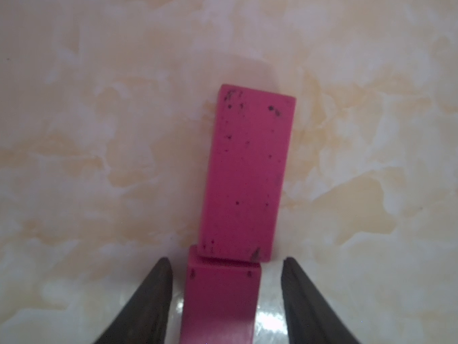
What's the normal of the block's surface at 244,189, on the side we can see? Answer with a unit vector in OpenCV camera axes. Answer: x=0.08, y=0.09, z=-0.99
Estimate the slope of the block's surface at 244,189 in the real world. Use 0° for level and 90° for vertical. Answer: 6°.
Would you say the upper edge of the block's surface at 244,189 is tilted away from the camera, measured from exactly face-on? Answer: No.
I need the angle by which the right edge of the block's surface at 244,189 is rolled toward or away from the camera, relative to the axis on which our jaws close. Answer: Away by 4°.
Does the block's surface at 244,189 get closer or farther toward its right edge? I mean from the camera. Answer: Farther.
